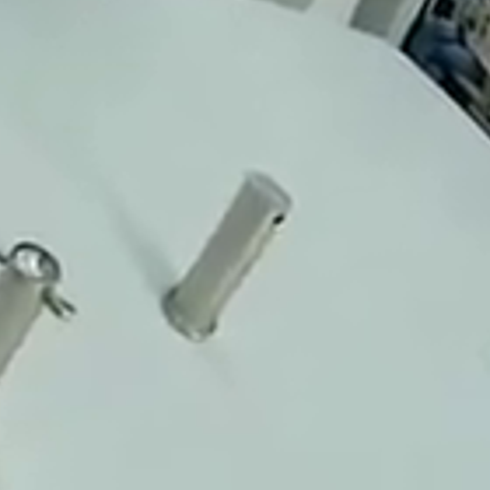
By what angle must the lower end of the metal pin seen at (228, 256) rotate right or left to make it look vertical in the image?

Turn it 33° right.

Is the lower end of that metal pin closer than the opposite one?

Nope.

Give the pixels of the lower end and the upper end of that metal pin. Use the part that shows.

(178, 329) and (274, 181)

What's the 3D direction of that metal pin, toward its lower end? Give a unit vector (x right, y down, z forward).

(-0.53, 0.73, 0.43)

